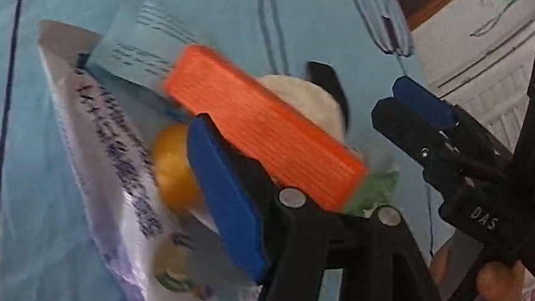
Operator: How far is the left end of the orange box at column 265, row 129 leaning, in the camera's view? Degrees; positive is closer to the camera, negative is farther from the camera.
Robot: -6
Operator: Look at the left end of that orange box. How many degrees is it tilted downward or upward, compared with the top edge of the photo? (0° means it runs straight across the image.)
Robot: up by 38 deg
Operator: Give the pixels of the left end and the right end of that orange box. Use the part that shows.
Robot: column 176, row 62 and column 351, row 197
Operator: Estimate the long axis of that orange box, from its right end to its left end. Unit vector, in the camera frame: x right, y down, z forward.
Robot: x=-0.79, y=-0.61, z=0.05
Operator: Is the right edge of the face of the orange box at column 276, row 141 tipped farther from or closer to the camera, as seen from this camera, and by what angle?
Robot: closer by 6 deg
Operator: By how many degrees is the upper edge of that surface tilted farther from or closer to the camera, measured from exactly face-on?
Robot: closer by 2 deg
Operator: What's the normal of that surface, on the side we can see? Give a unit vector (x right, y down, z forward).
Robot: x=-0.12, y=0.06, z=-0.99
